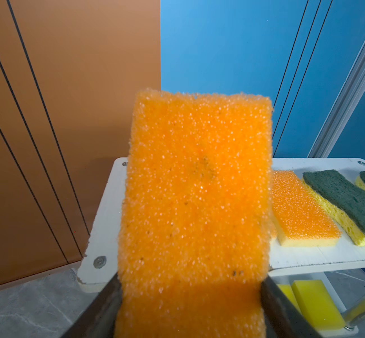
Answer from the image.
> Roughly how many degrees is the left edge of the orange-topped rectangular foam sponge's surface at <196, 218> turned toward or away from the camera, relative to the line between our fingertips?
away from the camera by 1°
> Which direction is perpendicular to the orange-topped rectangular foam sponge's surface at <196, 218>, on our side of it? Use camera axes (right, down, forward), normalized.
x=-0.04, y=-0.16, z=-0.99
